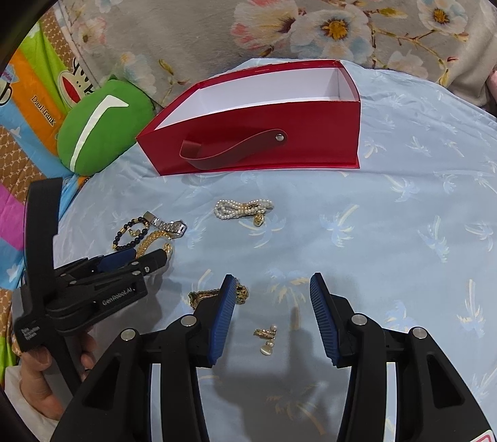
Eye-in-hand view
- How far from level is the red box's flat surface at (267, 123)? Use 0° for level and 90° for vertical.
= 88°
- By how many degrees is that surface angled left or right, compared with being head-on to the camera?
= left by 12°
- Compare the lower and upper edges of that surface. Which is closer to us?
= upper
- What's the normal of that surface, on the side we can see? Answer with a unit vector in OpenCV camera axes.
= [-0.22, 0.81, -0.54]
